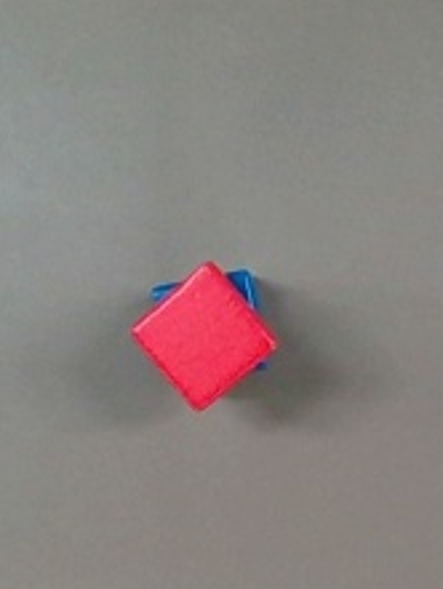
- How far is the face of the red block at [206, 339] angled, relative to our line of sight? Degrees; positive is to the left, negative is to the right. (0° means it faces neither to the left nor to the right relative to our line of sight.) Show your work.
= Normal (right, down, forward): x=-0.08, y=0.01, z=-1.00
Result: 6
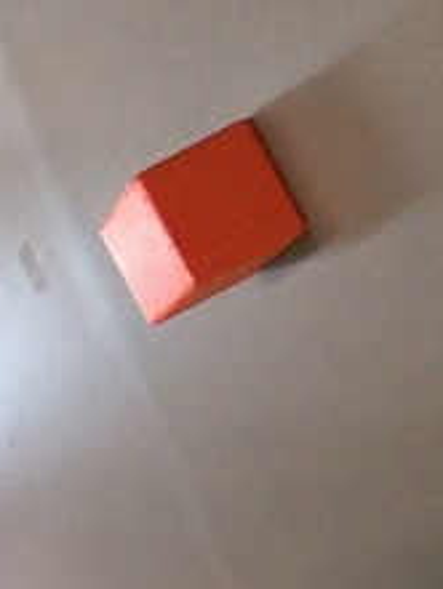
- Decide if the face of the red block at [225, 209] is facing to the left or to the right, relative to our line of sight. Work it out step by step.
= Normal (right, down, forward): x=0.30, y=-0.23, z=-0.93
Result: to the right
